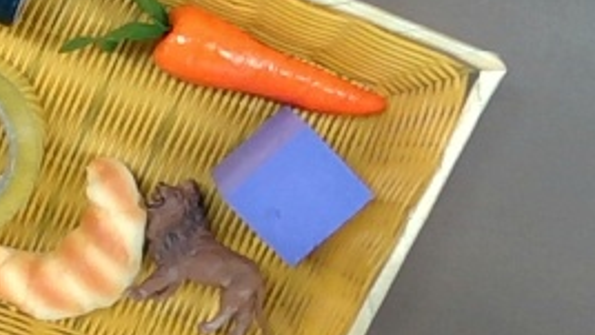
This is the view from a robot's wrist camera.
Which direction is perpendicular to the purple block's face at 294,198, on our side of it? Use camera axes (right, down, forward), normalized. (0.09, 0.20, -0.97)
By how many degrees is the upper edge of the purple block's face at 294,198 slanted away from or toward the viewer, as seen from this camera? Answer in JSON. {"direction": "toward", "degrees": 14}
